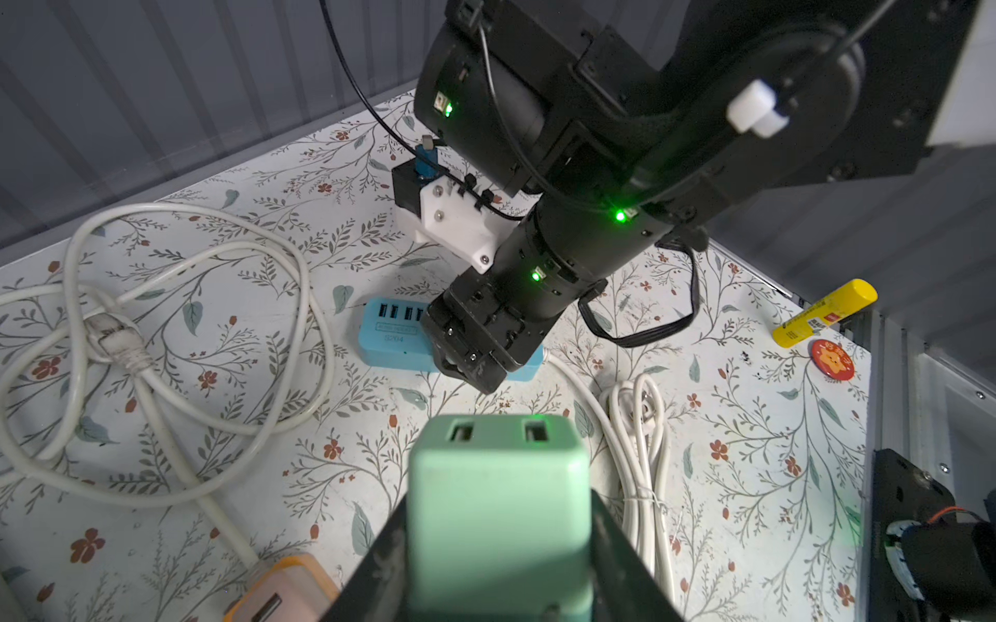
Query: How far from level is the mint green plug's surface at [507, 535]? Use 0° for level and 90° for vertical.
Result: 32°.
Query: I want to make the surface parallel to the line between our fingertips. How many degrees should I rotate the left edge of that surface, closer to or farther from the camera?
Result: Turn it farther from the camera by 2°.
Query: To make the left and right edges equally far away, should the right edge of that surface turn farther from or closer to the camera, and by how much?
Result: Turn it closer to the camera by 3°.
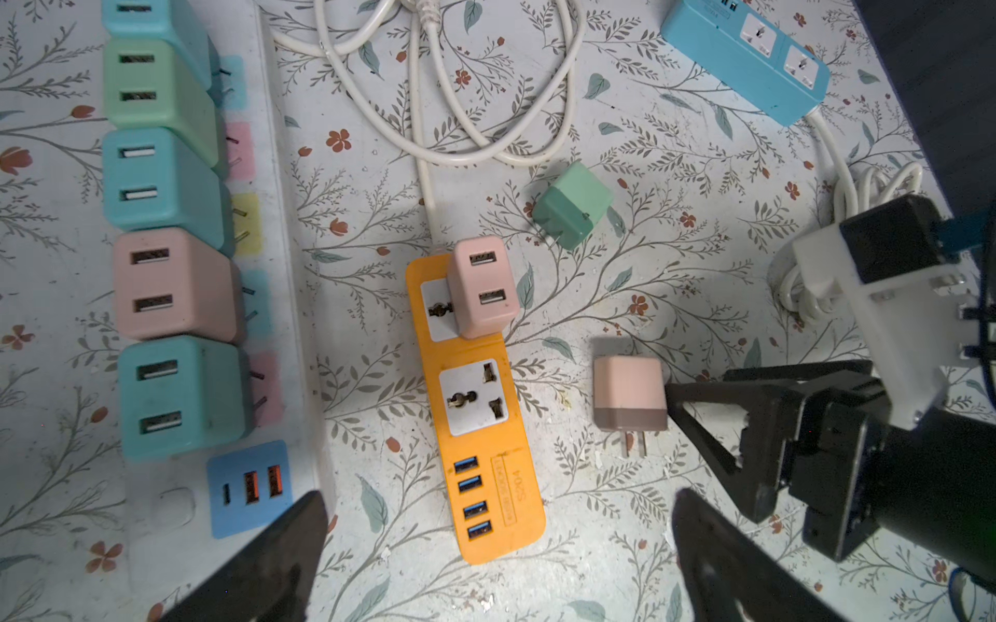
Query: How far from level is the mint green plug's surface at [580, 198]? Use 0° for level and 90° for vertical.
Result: 2°.
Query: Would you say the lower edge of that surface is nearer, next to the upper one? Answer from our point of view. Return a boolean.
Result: True
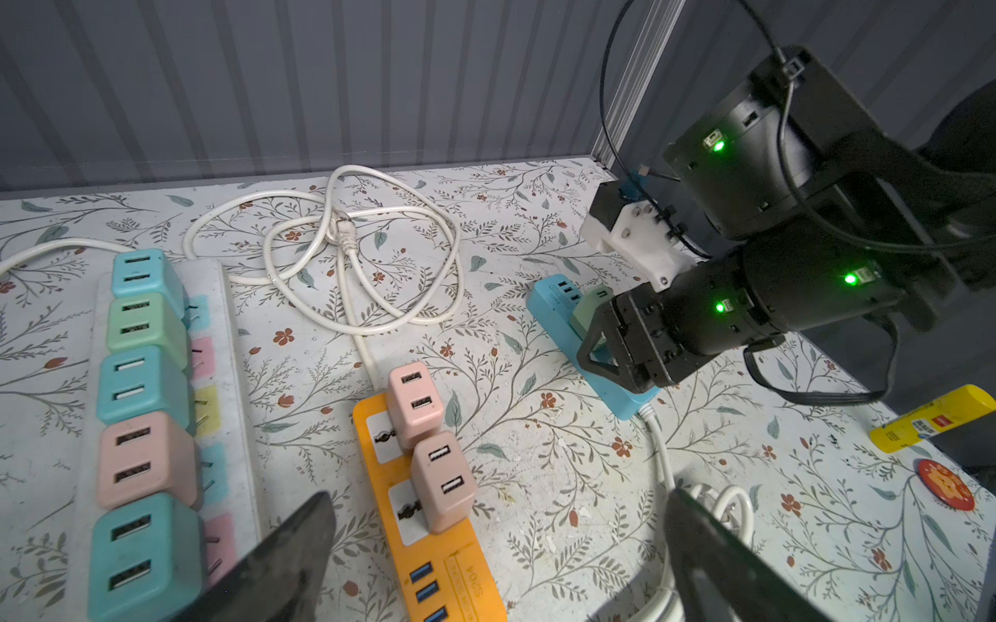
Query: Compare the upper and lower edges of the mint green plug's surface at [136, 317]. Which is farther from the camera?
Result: The upper edge.
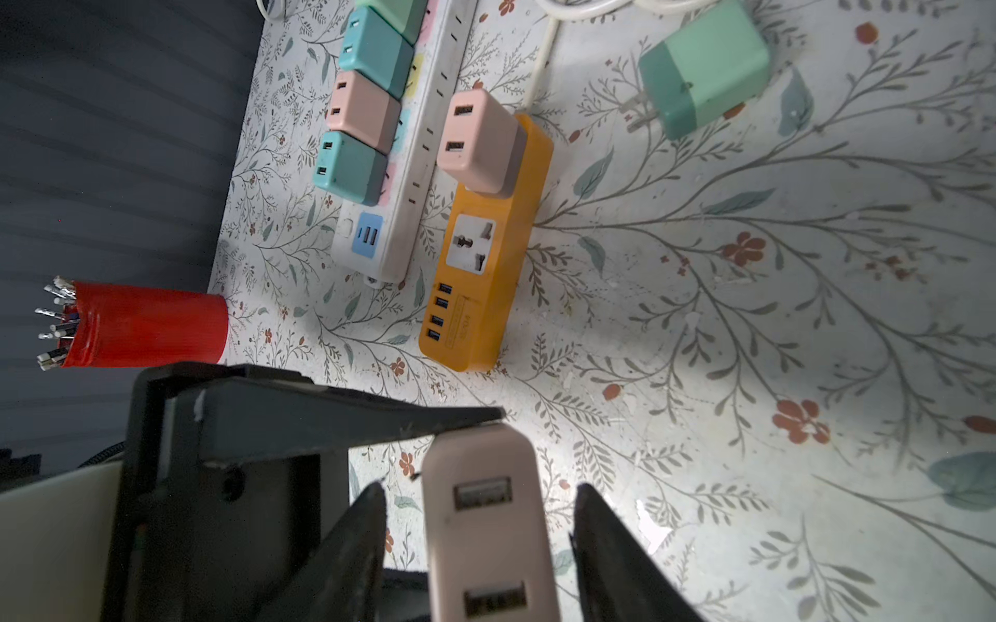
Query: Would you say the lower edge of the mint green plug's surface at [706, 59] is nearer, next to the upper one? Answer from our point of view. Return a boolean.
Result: True
